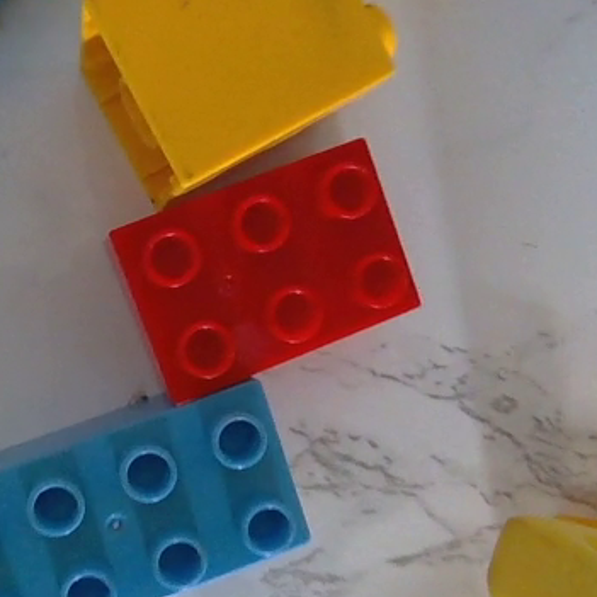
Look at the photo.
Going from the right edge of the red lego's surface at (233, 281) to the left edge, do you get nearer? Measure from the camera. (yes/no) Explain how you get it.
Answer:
Normal (right, down, forward): (0.34, 0.05, -0.94)
Result: Yes
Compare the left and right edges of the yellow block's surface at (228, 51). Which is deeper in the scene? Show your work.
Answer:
Normal (right, down, forward): (0.33, 0.01, -0.94)
Result: Right
